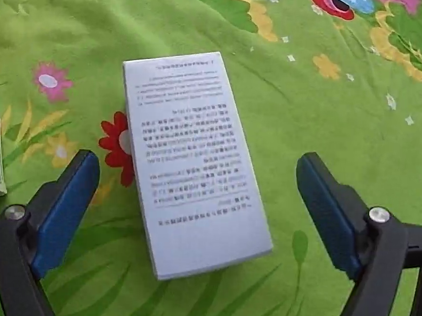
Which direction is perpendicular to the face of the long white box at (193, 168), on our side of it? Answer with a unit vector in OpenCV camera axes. [0.14, -0.22, -0.97]
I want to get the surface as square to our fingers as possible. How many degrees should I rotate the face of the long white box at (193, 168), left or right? turn it left by 8°
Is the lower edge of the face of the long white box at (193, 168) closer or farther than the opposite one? closer
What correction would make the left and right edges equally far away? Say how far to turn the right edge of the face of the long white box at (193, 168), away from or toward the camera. turn it toward the camera by 5°
